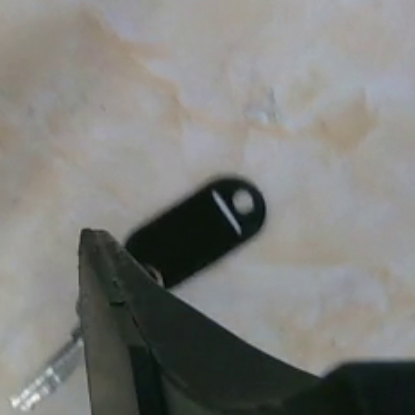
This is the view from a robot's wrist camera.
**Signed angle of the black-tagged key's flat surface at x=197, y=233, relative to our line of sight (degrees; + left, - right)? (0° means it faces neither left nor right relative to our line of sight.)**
-4

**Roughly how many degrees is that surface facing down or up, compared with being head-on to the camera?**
up by 5°

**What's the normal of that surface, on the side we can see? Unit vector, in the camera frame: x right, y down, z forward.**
[0.08, -0.12, -0.99]

